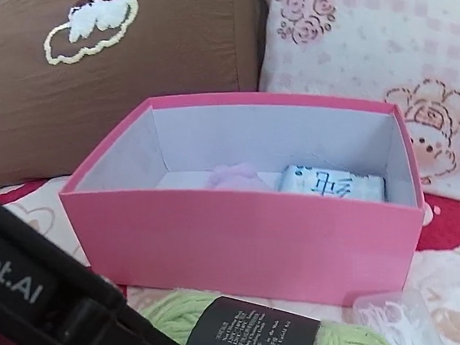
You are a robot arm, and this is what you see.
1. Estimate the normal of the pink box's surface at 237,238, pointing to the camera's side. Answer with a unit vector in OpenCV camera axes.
x=-0.24, y=0.54, z=-0.81
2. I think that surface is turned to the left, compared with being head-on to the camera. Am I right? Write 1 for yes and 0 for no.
1
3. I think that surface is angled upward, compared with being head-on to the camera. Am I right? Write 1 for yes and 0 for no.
0
